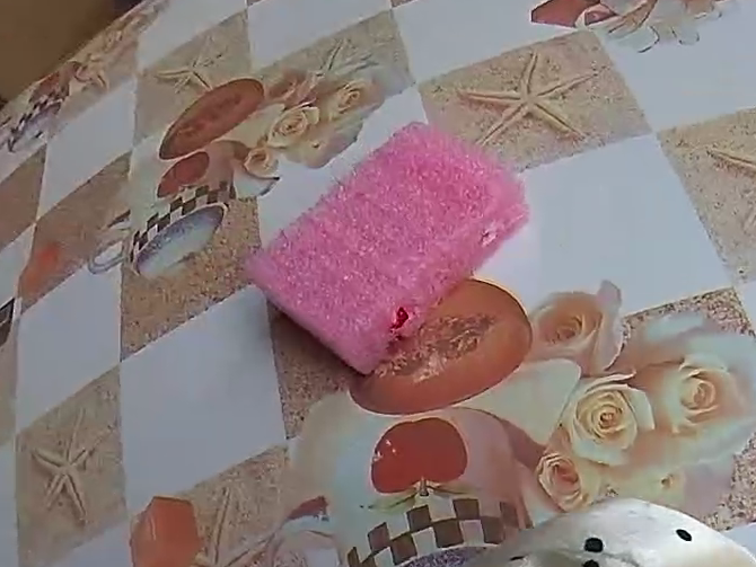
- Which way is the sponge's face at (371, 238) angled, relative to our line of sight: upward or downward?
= Upward
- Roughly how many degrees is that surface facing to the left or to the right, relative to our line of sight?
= To the left by 22 degrees
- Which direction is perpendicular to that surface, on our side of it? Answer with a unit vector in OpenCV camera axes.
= (-0.31, -0.47, -0.83)
